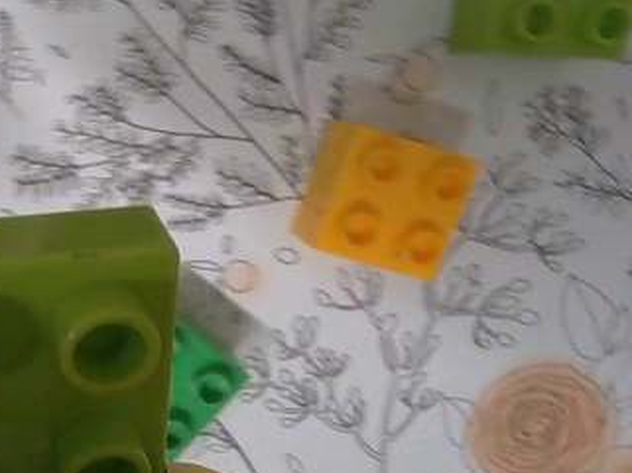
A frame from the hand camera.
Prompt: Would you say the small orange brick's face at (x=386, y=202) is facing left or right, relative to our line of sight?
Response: right

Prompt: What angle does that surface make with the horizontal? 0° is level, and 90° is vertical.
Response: 4°

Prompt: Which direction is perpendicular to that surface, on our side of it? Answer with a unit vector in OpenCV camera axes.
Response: (0.28, 0.18, -0.94)

